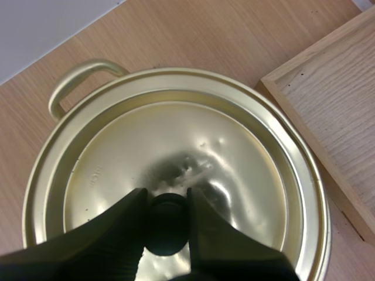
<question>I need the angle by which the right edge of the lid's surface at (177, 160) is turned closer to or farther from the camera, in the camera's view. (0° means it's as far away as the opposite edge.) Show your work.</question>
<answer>Normal (right, down, forward): (-0.05, 0.01, -1.00)
Result: Closer by 5 degrees</answer>
